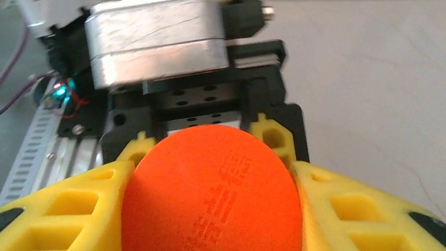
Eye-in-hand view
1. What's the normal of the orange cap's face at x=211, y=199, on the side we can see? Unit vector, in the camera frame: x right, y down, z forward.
[0.07, -0.35, -0.93]
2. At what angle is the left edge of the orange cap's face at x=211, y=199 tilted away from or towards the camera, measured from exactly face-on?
towards by 2 degrees
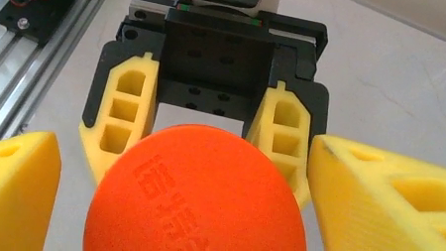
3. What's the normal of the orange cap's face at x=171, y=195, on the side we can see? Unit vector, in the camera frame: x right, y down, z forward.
[0.05, -0.09, -0.99]
